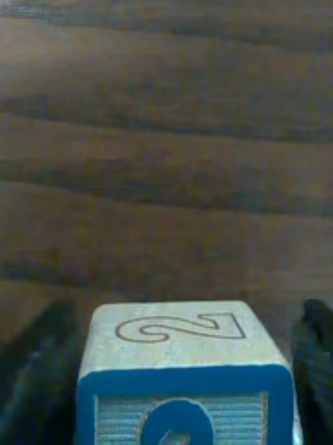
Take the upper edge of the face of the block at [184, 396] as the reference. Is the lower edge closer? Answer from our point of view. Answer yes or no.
no
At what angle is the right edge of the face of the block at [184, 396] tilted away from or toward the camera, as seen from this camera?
5° away from the camera
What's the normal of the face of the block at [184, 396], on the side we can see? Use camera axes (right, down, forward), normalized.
[0.05, 0.17, -0.98]
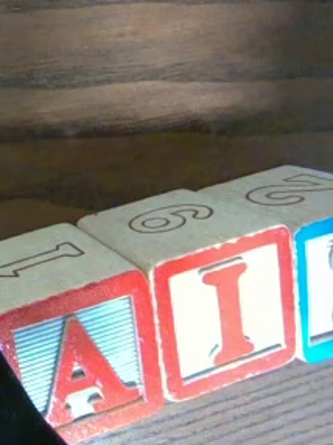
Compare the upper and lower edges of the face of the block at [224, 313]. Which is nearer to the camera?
the upper edge
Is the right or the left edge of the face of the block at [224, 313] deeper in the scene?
the right edge
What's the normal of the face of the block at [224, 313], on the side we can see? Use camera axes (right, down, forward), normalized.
[0.57, 0.23, -0.79]
